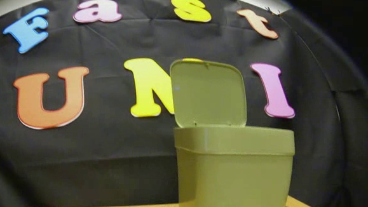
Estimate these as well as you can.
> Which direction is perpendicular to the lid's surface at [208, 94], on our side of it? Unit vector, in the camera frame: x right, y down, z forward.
x=0.24, y=-0.14, z=-0.96
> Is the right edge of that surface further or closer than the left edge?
Further.
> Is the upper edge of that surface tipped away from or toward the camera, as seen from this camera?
Away.
